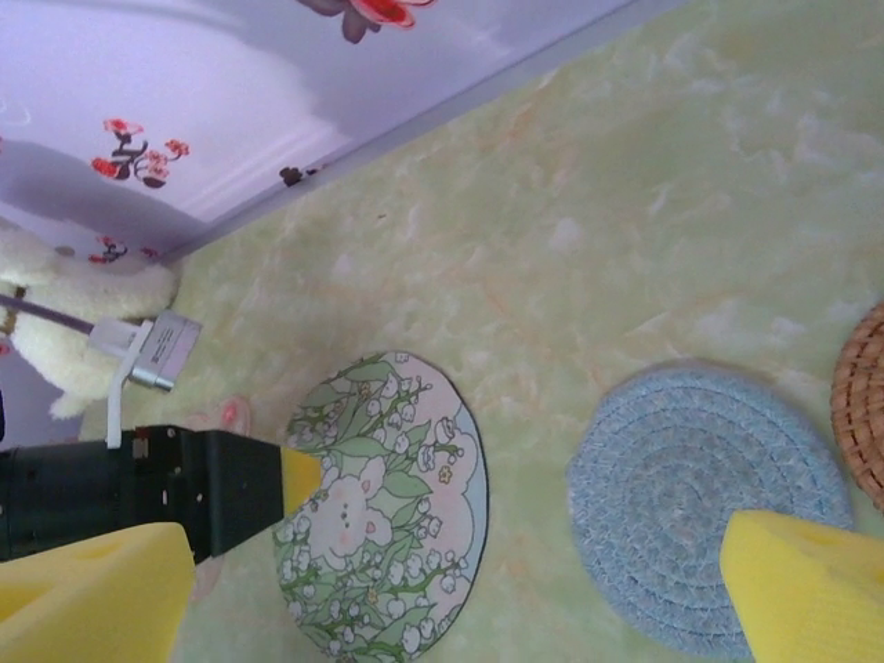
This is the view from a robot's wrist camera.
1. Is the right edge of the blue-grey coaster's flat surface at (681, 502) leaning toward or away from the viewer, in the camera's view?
Toward.
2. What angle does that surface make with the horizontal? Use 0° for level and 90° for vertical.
0 deg.
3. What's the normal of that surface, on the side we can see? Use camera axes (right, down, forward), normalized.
x=-0.62, y=-0.29, z=-0.73
